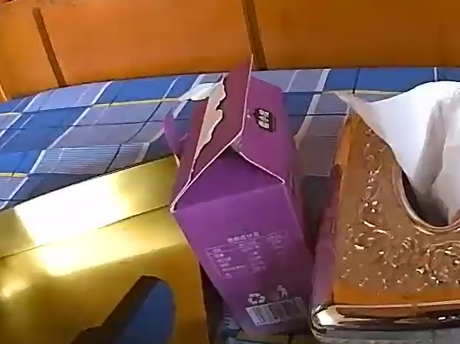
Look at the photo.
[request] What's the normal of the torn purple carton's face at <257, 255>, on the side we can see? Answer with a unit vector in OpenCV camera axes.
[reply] [-0.03, 0.57, -0.82]
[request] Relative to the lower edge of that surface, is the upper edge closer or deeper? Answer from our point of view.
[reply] closer
